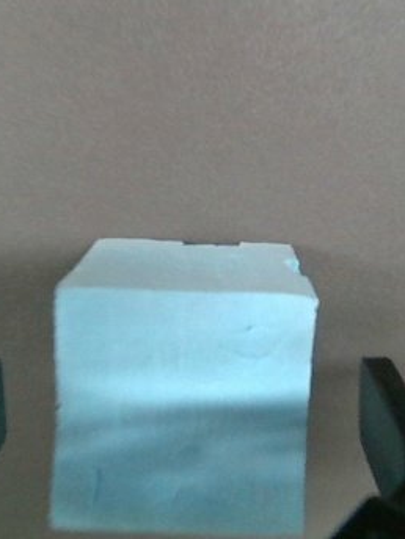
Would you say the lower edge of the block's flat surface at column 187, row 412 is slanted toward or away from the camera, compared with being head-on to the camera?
away

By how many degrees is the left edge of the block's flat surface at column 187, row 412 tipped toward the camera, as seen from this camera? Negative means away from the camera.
-3

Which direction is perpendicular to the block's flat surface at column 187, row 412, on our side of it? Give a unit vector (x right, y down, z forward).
(-0.02, 0.22, -0.97)

